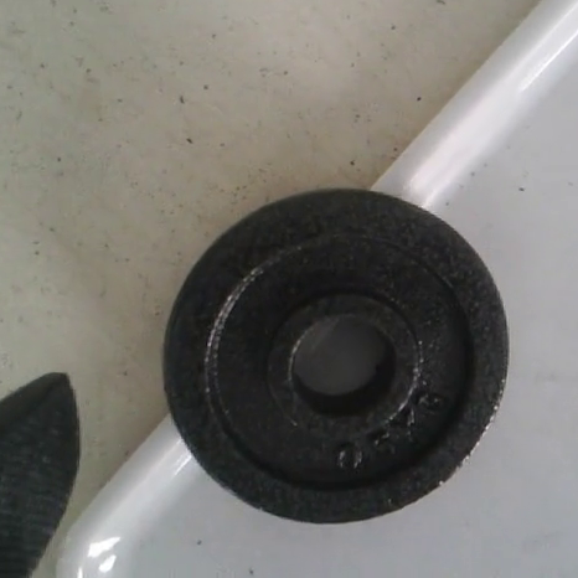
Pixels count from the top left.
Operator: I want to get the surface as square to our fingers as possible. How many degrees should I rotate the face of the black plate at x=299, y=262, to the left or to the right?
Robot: turn it 6° to the left
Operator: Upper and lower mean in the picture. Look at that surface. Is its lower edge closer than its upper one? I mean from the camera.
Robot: no
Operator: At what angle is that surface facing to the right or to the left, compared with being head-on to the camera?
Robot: 3° to the right
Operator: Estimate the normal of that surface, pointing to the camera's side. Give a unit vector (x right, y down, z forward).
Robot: (0.04, 0.26, -0.96)
